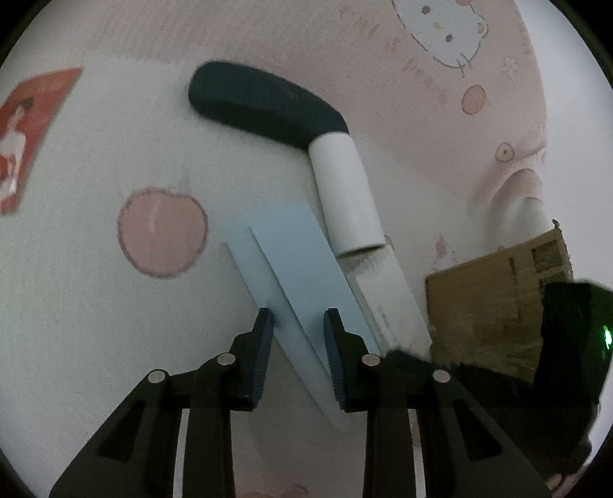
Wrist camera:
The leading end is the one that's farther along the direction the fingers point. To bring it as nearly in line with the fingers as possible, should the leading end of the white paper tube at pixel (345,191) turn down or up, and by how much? turn it down by 66 degrees
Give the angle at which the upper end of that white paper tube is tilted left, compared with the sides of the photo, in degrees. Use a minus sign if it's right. 13
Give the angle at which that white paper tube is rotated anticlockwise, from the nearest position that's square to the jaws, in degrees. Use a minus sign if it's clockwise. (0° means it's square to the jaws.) 10
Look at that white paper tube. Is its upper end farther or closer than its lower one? farther
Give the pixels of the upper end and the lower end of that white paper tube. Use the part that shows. (330,132) and (358,252)
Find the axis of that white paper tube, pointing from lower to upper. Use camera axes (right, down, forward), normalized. [-0.15, -0.97, 0.17]
